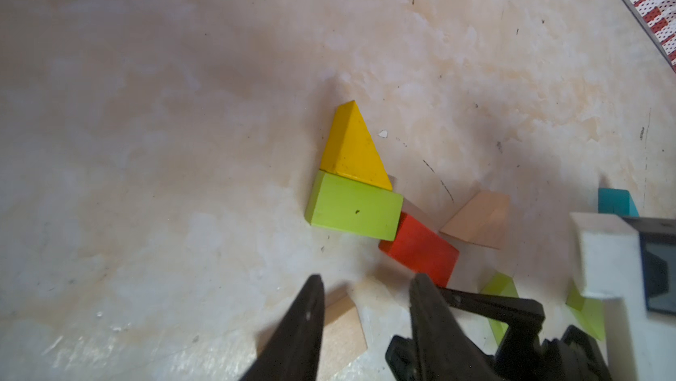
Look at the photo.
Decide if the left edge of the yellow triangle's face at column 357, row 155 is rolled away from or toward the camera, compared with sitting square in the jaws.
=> Toward
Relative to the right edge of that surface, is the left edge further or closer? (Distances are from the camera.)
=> Closer
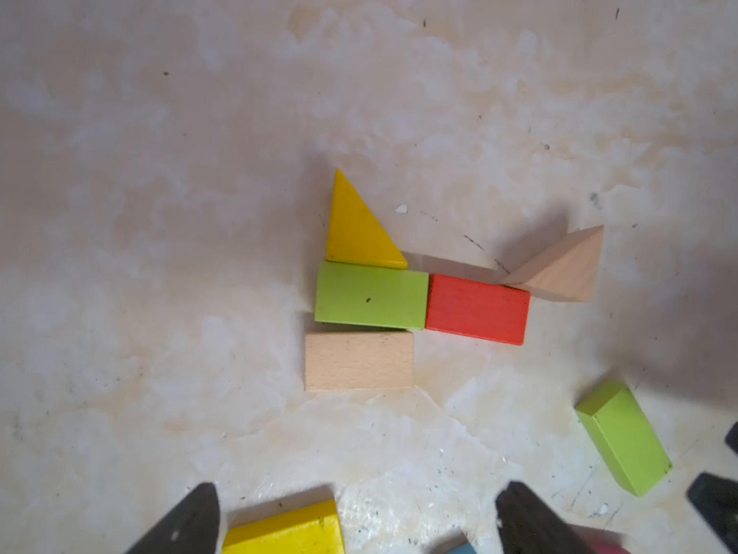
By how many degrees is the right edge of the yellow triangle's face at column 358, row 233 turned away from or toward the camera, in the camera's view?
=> 6 degrees away
